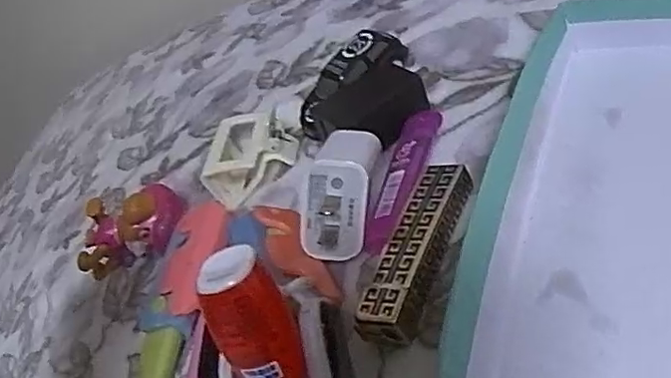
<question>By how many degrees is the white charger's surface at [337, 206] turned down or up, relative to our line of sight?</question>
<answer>22 degrees down</answer>
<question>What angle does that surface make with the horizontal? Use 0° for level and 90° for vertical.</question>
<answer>69 degrees</answer>
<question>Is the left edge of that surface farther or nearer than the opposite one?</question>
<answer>Farther</answer>
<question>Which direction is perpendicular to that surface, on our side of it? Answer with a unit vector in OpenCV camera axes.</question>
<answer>(-0.16, 0.34, -0.93)</answer>
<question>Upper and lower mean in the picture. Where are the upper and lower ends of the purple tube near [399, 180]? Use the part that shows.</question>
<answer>[430, 108] and [371, 253]</answer>
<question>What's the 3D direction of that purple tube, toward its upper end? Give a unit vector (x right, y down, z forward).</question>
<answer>(0.33, -0.72, 0.61)</answer>
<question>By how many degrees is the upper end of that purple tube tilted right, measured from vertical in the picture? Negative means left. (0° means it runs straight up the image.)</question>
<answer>22</answer>
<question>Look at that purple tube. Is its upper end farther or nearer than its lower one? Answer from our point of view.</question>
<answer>Farther</answer>
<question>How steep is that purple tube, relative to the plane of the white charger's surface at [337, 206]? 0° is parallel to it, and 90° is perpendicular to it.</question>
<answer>60 degrees</answer>
